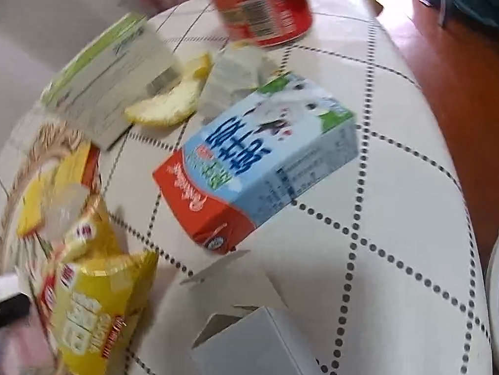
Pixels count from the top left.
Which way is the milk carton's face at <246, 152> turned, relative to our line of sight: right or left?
Left.

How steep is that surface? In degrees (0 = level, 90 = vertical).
2°.

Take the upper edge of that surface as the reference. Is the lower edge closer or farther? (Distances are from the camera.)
Closer.

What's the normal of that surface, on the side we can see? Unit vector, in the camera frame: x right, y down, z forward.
(-0.32, -0.45, -0.83)

